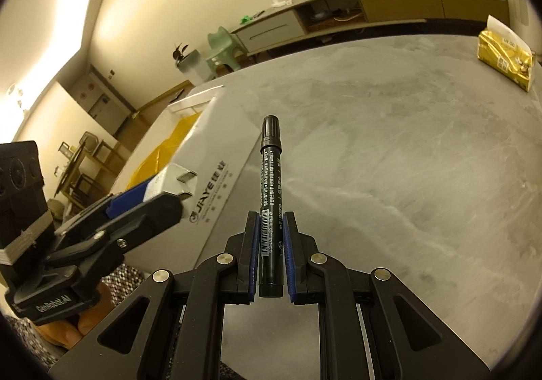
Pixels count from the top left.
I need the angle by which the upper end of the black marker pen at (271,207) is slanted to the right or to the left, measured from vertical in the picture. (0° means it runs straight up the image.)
0 degrees

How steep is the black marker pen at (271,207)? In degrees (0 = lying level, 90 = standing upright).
4 degrees

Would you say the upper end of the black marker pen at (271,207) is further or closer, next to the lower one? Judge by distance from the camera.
Further

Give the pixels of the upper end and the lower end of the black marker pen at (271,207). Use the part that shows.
(271,115) and (270,297)

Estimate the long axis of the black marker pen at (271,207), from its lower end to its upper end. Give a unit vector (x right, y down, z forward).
x=0.01, y=-0.88, z=0.47

